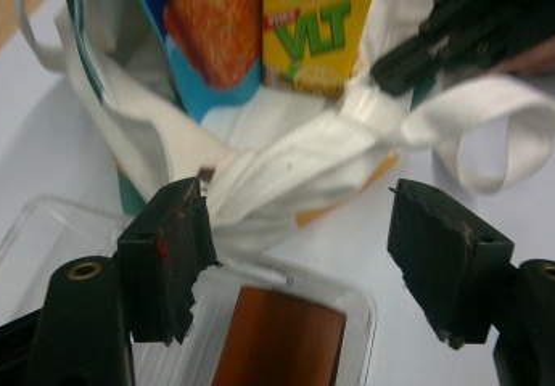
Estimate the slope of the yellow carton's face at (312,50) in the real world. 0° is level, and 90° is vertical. 88°.
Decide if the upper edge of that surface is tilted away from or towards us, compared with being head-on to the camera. Towards.
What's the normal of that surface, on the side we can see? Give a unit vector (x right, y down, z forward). [-0.22, 0.87, -0.44]
